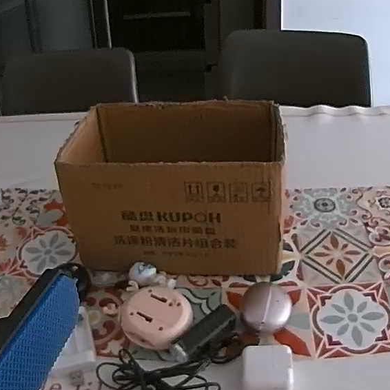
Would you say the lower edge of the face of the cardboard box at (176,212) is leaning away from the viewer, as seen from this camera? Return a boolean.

True

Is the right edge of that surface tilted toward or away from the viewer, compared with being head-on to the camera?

Toward.

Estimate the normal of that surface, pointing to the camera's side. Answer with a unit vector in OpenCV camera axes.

(-0.12, 0.60, -0.79)

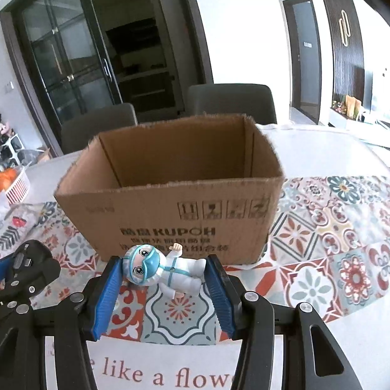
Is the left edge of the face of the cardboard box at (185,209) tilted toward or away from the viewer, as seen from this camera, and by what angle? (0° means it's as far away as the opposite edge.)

Away by 5 deg.

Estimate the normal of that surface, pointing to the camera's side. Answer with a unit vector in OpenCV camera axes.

(-0.03, 0.69, -0.72)

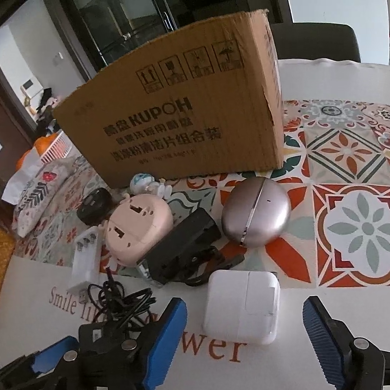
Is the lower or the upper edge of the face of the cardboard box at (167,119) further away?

Lower.

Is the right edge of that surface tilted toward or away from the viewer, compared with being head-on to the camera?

Toward.

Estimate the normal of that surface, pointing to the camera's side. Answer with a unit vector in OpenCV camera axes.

(-0.25, 0.78, -0.57)

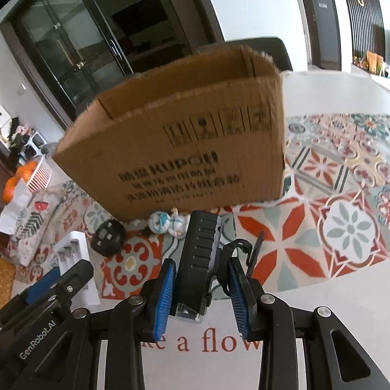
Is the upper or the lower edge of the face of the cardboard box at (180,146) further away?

Lower.

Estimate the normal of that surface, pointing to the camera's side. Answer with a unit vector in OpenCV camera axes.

(-0.04, 0.81, -0.59)

